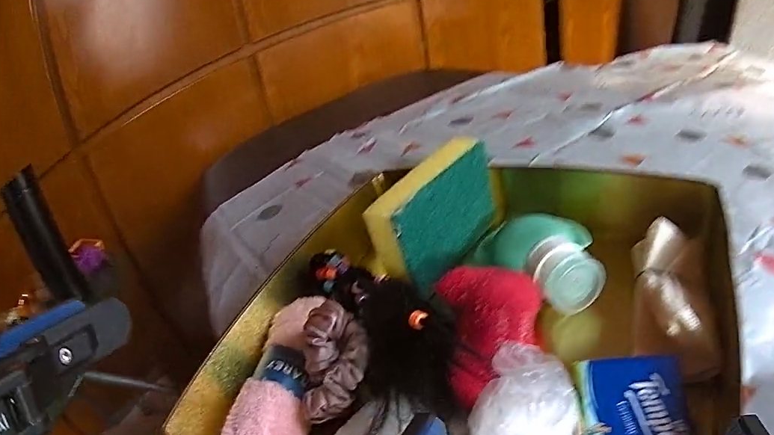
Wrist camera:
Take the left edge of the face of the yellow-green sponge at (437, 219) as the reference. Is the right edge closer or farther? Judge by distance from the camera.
farther
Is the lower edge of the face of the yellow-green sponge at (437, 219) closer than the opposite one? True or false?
false
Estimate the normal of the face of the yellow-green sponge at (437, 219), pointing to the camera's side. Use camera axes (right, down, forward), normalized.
x=0.67, y=0.10, z=-0.73
